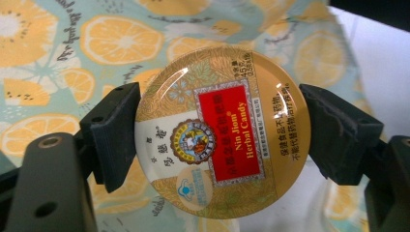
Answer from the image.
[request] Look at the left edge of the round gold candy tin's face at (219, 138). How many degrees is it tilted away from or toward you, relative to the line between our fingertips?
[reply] away by 1 degree
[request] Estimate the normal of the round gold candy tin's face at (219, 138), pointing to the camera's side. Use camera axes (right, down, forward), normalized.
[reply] [-0.02, 0.03, -1.00]
